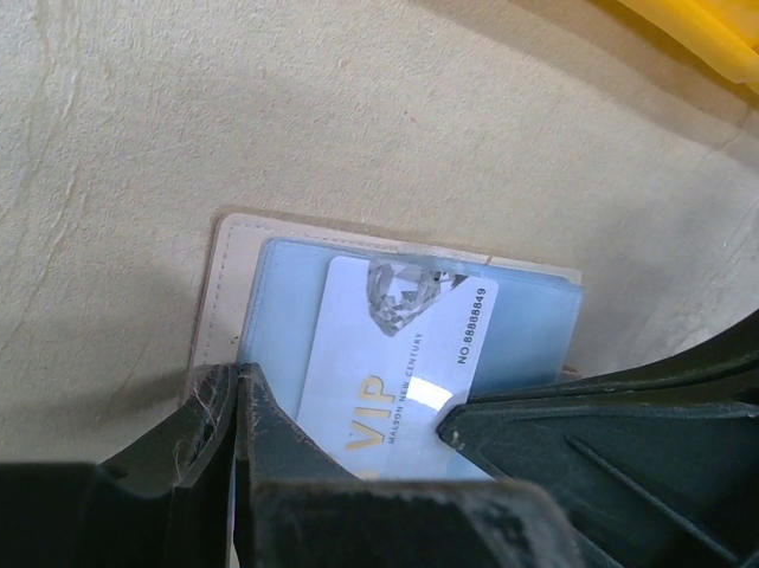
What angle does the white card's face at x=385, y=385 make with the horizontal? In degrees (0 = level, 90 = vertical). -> 13 deg
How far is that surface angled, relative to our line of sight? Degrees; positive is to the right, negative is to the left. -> 26
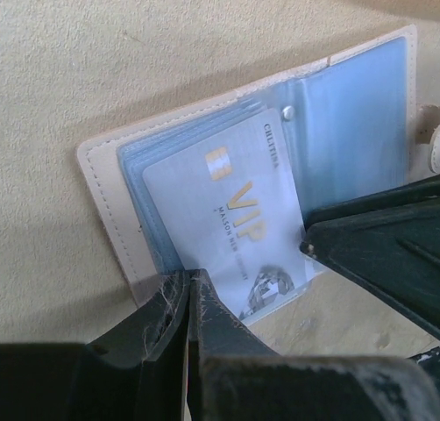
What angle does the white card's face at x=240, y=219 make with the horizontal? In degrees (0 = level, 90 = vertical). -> 5 deg
